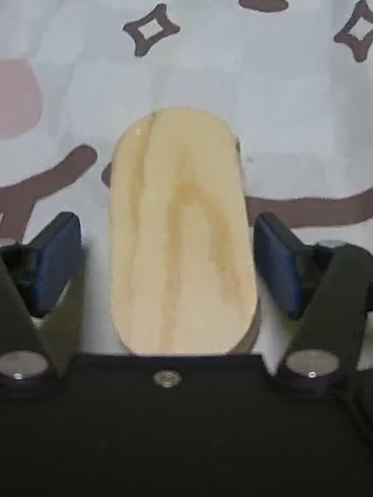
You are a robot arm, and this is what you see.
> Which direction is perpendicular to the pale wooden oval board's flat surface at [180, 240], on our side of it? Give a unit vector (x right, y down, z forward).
(-0.07, -0.44, -0.90)
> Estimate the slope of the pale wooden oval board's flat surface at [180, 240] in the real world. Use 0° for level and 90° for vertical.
7°
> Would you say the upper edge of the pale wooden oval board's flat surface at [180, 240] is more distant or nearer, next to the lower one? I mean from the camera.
more distant
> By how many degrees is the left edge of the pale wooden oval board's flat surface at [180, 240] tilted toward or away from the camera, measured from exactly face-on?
away by 5°
